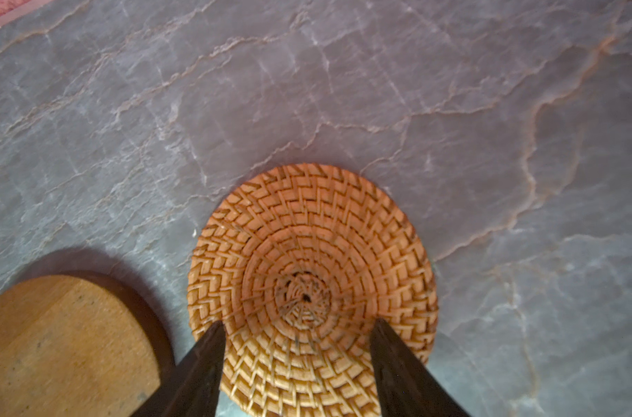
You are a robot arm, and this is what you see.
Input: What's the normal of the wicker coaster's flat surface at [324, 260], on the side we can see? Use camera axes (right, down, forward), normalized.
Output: x=-0.03, y=-0.03, z=-1.00
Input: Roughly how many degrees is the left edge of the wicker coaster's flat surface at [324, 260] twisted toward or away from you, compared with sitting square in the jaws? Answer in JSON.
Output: {"direction": "away", "degrees": 7}
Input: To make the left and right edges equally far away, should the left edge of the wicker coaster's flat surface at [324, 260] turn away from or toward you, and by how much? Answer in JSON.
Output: {"turn": "none", "degrees": 0}
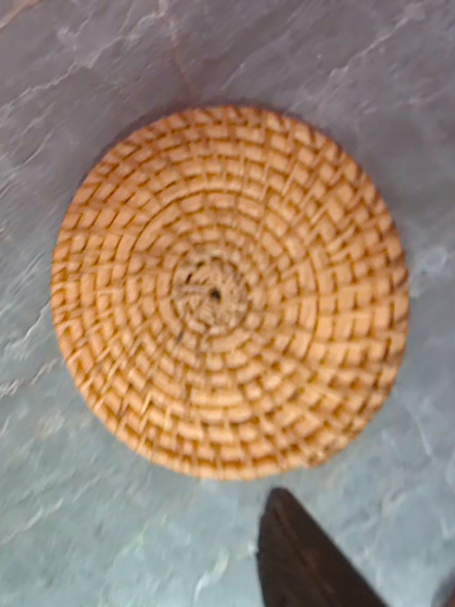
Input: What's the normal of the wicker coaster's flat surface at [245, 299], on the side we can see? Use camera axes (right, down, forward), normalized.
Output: x=-0.02, y=0.05, z=-1.00
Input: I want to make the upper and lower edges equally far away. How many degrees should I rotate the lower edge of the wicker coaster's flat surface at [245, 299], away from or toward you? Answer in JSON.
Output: {"turn": "toward", "degrees": 3}
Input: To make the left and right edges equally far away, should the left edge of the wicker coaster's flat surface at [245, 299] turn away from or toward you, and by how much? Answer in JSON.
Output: {"turn": "none", "degrees": 0}
